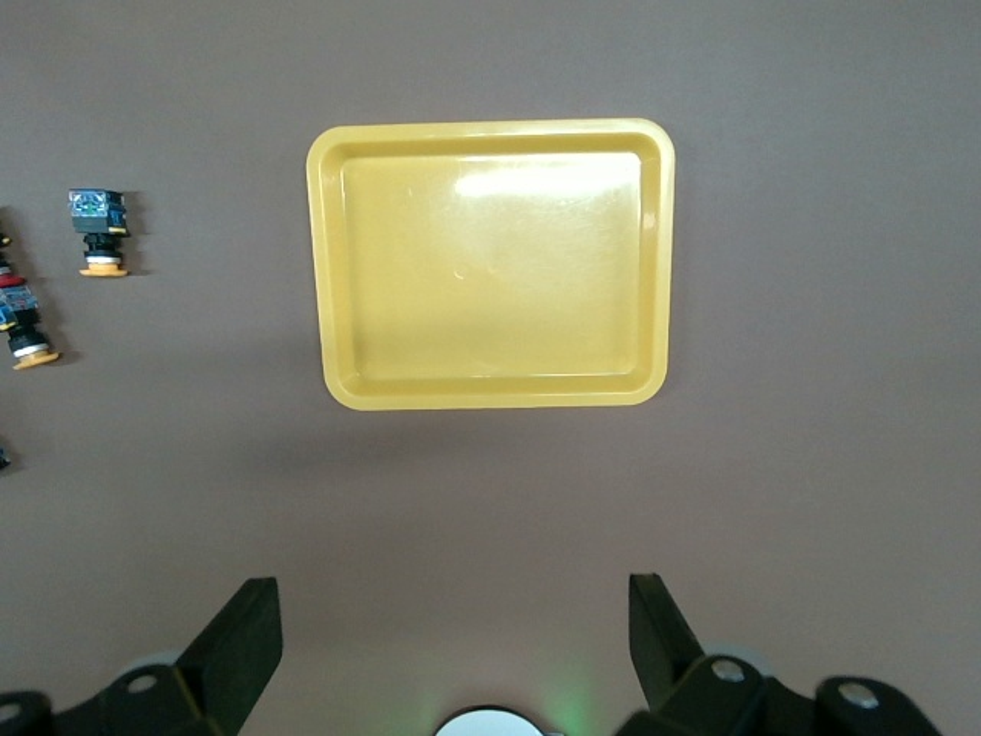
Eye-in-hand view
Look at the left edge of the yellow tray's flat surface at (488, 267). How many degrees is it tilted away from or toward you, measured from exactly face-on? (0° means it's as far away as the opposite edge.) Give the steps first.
Normal (right, down, forward): x=-0.04, y=0.22, z=-0.98
Result: Away by 2°

